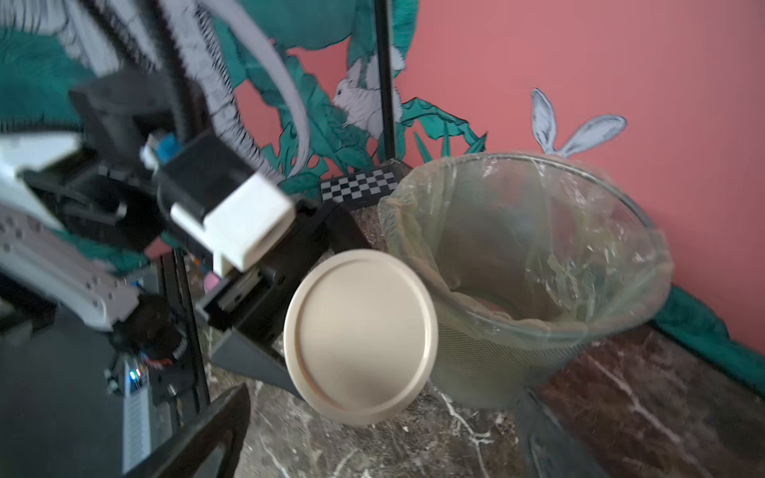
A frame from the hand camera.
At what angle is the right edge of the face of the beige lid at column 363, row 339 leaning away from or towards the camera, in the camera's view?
7° away

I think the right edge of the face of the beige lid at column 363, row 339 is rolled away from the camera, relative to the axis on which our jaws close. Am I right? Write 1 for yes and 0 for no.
1

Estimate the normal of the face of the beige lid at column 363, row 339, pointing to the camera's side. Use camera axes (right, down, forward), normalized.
[0.19, -0.30, -0.93]

